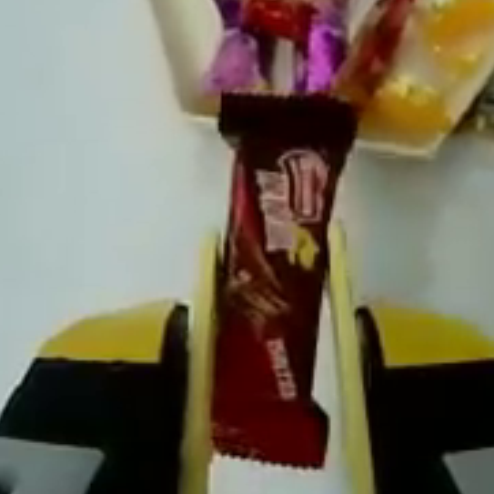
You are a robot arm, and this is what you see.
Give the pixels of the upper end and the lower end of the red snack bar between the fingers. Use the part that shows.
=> (285, 93) and (255, 462)
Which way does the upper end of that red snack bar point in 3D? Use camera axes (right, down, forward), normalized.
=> (0.09, -0.97, 0.22)
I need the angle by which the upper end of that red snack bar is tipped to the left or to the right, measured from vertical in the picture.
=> 5° to the right
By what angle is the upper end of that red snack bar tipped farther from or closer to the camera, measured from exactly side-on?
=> 11° farther from the camera
